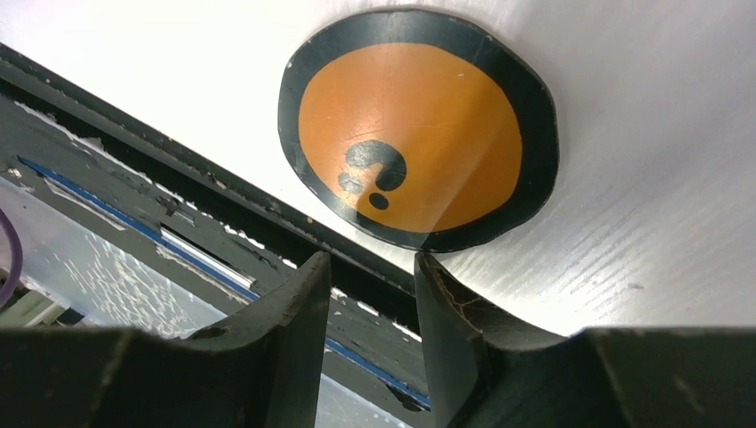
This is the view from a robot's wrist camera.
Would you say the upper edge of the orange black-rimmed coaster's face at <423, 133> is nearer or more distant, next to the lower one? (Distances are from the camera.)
nearer
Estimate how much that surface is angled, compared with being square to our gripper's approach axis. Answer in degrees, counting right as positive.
-25
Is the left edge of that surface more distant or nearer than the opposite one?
more distant
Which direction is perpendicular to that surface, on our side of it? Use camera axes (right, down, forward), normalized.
(-0.43, 0.64, -0.64)
